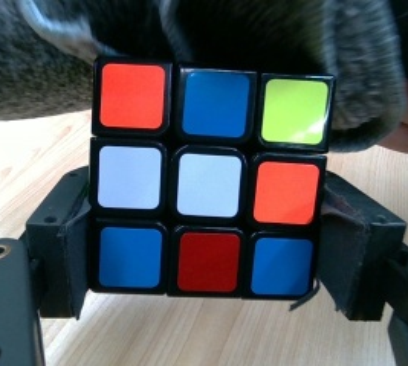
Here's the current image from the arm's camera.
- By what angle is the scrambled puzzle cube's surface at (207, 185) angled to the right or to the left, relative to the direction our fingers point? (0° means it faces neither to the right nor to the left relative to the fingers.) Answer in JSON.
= {"direction": "none", "degrees": 0}
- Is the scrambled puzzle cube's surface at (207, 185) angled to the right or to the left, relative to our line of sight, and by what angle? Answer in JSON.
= {"direction": "right", "degrees": 8}
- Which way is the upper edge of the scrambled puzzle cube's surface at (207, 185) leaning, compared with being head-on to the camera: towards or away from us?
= Towards.
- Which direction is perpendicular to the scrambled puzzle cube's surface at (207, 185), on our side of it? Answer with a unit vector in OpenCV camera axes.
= [0.12, 0.13, -0.98]
